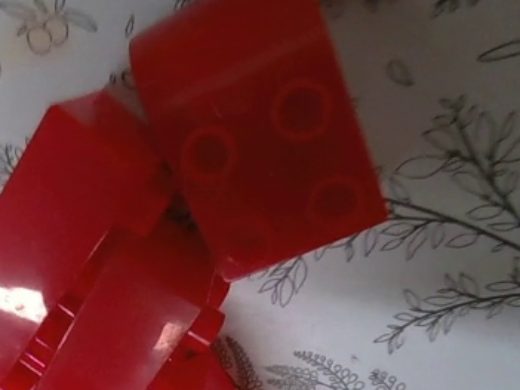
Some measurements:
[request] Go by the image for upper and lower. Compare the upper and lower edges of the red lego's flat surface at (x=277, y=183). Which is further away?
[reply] lower
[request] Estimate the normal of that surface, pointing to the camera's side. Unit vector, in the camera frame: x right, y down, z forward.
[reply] x=0.09, y=0.17, z=-0.98
